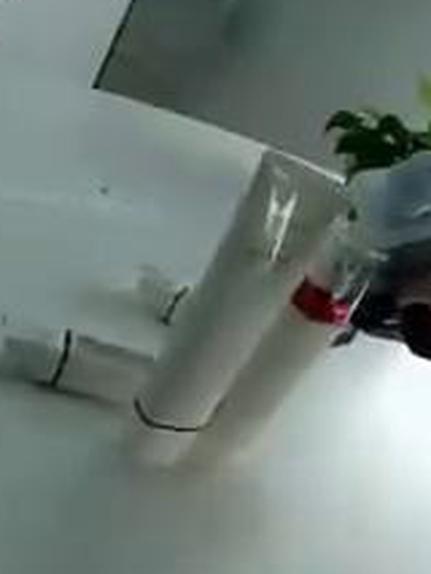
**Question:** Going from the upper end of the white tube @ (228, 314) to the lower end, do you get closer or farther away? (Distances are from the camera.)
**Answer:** farther away

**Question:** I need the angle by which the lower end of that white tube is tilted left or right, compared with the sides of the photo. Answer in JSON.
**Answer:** {"direction": "left", "degrees": 30}

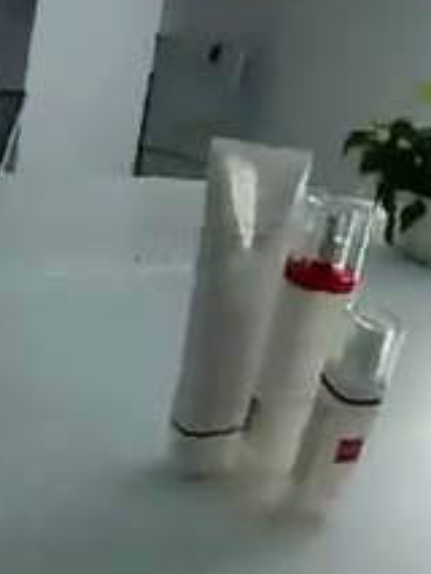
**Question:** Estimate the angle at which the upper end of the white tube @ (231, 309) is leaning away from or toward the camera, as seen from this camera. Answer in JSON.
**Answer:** {"direction": "toward", "degrees": 20}

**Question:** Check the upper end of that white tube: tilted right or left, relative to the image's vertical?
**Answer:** right

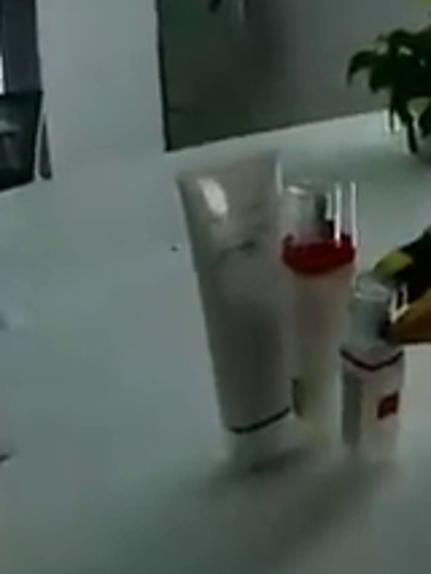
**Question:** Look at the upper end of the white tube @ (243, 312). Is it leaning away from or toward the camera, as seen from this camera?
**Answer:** toward

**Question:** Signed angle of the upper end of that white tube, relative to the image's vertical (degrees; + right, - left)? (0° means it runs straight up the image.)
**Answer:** -6

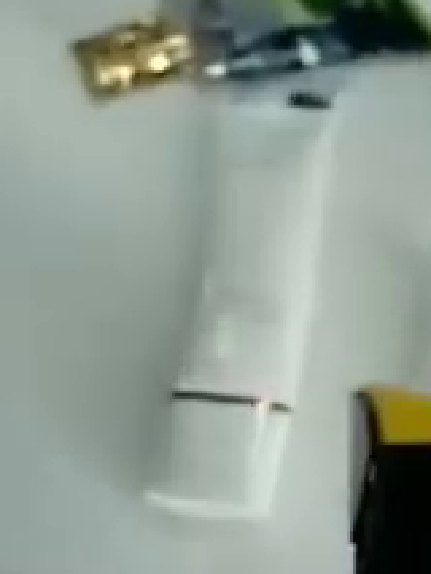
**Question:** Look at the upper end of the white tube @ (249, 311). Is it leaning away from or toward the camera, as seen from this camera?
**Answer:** away

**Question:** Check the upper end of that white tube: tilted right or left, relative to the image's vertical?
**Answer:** right

